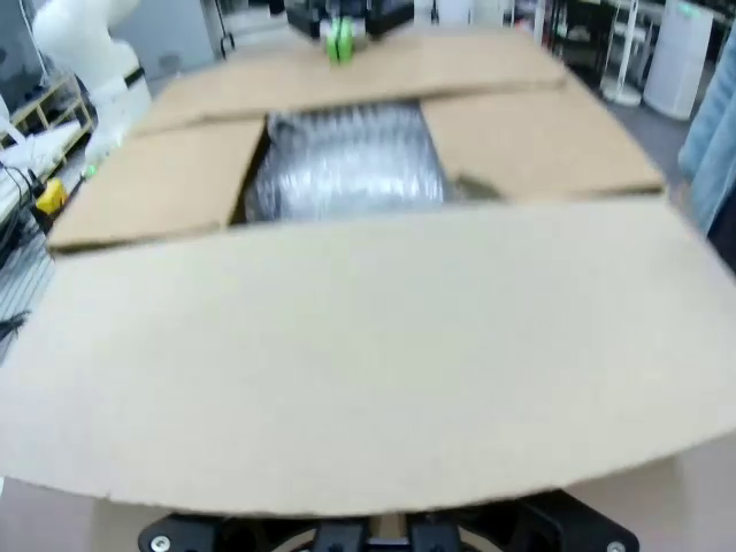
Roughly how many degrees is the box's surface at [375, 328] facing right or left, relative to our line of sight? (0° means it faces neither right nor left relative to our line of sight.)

7 degrees left

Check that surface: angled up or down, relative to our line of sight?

up

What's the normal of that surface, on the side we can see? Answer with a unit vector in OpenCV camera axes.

[-0.10, -0.72, -0.68]

